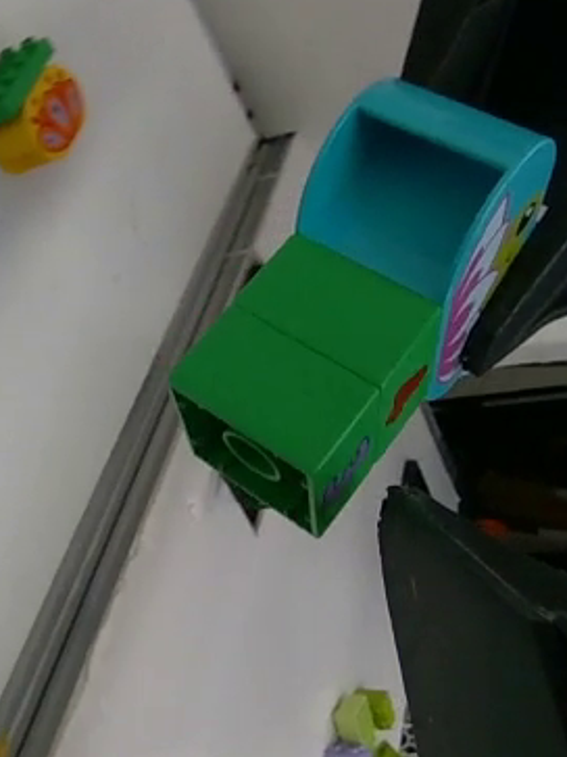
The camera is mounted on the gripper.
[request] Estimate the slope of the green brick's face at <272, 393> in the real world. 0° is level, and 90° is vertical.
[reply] 68°
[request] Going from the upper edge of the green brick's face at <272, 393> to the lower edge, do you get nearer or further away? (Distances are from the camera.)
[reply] nearer
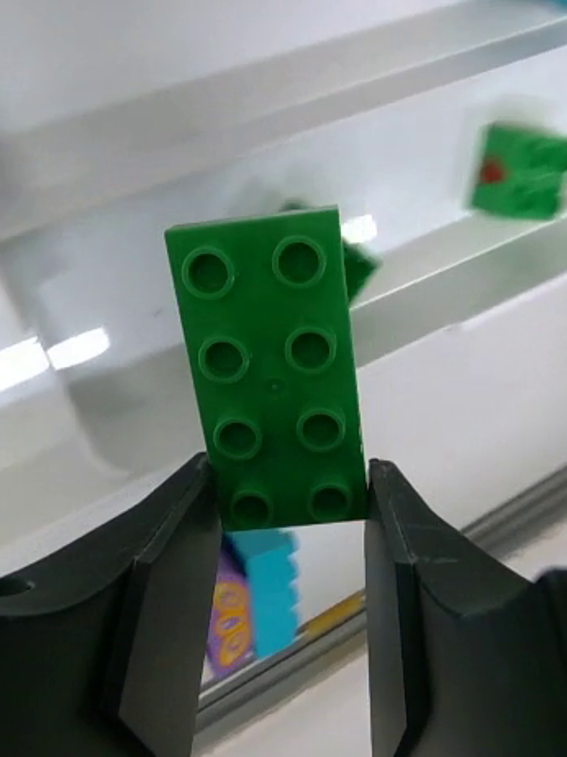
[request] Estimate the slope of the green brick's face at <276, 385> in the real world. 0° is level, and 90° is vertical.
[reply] 30°
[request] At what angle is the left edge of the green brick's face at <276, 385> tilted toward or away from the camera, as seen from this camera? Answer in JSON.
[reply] {"direction": "away", "degrees": 1}
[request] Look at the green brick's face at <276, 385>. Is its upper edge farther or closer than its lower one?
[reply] closer
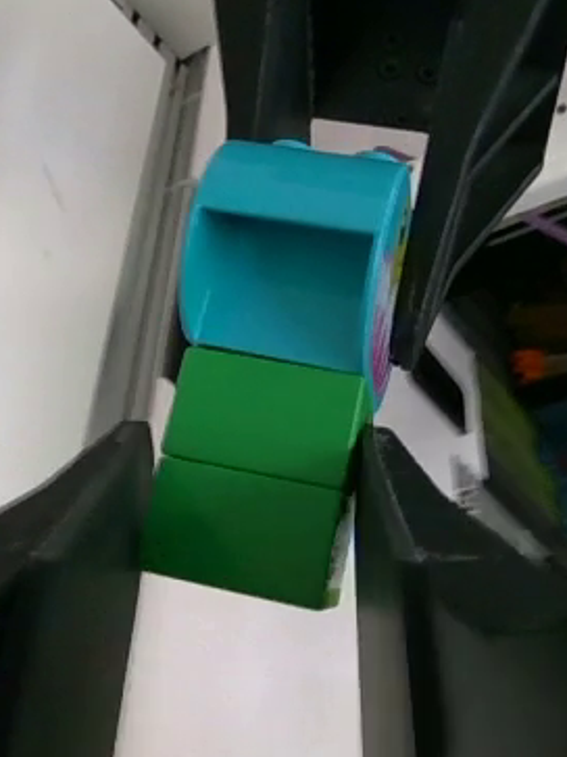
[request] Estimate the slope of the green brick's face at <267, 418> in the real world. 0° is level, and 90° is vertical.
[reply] 64°
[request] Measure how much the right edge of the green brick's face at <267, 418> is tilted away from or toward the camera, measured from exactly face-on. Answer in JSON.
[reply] {"direction": "toward", "degrees": 6}
